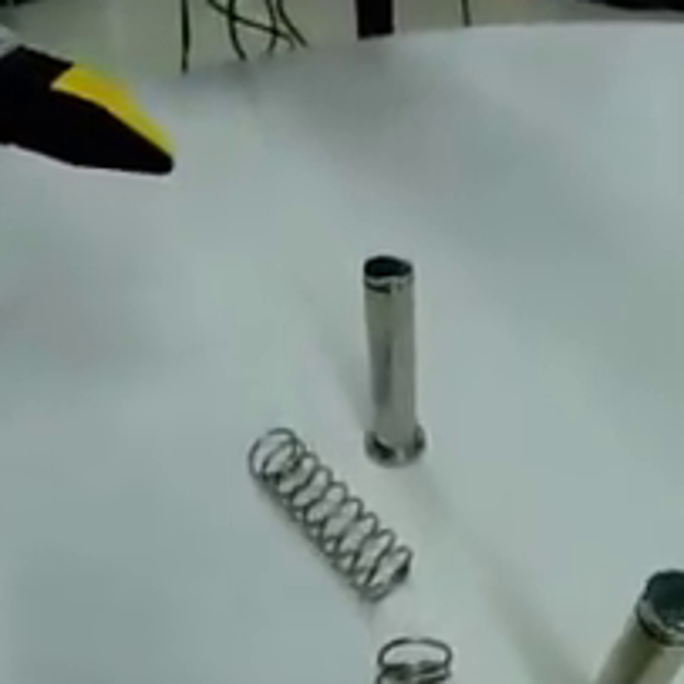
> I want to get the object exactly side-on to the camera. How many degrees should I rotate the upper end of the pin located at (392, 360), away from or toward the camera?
turn it away from the camera by 41 deg
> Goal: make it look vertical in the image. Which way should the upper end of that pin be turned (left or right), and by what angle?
turn it right by 2 deg
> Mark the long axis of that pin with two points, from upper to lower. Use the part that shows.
(387, 257) and (396, 463)
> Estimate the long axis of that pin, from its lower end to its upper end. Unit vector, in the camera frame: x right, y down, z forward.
(-0.08, -0.78, -0.62)
